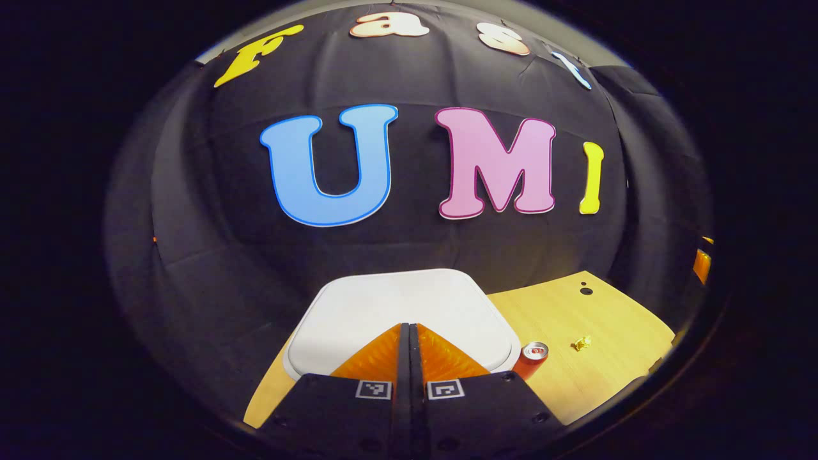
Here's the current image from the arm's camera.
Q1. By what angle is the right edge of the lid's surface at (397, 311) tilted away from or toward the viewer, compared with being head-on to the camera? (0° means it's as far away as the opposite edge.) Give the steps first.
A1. Normal (right, down, forward): (-0.04, -0.97, -0.22)
Result: 6° toward the viewer

